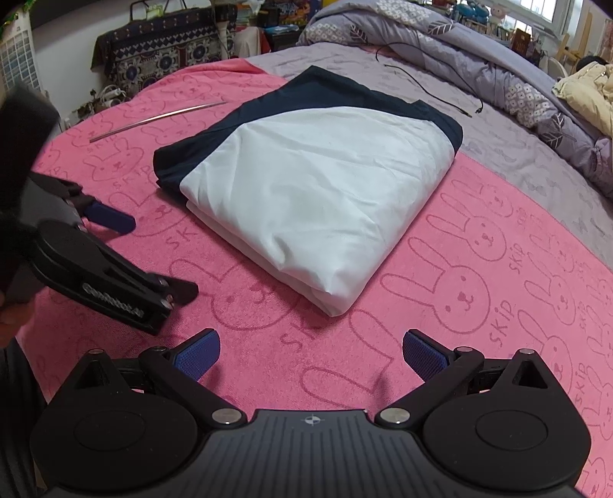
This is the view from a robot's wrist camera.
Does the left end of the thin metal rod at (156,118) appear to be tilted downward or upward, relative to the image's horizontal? down
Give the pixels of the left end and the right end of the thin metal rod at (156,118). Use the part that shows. (89,141) and (226,102)
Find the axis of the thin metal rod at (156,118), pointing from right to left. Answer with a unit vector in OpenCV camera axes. [-0.82, 0.35, -0.45]
